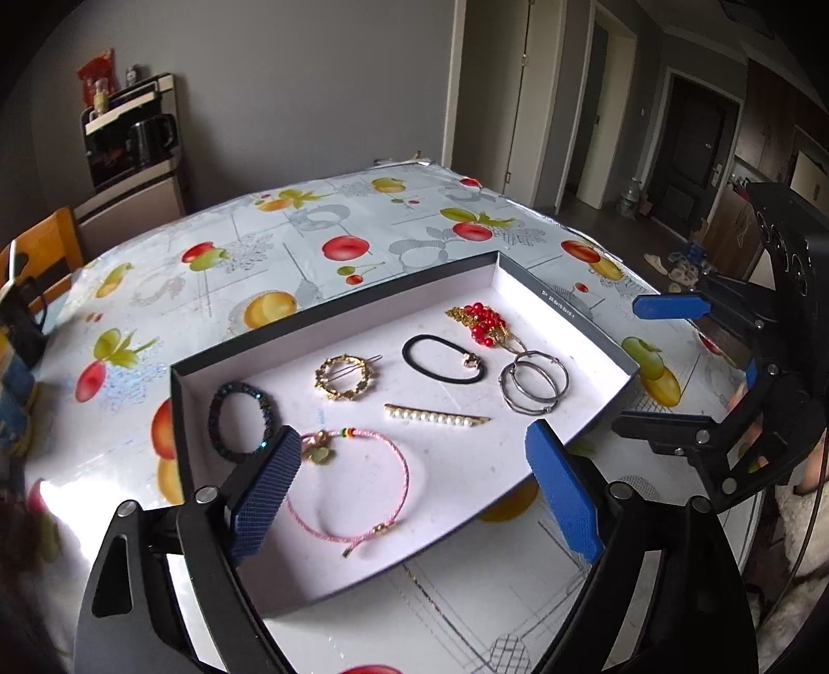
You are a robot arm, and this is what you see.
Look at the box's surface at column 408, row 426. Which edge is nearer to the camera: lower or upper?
The lower edge
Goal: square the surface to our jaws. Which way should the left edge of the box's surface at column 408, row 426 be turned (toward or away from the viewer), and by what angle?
Turn it away from the viewer by 2 degrees
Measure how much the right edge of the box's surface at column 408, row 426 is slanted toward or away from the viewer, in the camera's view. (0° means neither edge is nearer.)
Away from the viewer by 2 degrees
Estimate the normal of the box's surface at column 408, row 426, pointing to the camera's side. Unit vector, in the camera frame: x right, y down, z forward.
[0.05, -0.69, -0.72]
